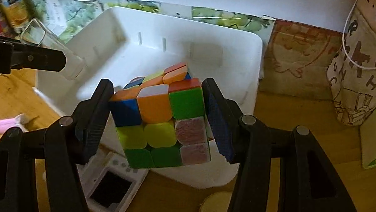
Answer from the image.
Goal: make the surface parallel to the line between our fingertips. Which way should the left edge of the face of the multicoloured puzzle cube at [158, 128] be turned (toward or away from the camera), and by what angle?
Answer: Turn it toward the camera by 7°.
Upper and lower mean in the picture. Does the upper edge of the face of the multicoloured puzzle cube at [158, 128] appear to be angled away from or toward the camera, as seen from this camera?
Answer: Toward.
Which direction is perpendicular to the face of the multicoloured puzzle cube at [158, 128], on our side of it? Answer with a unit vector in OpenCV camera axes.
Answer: [0.03, 0.45, -0.89]
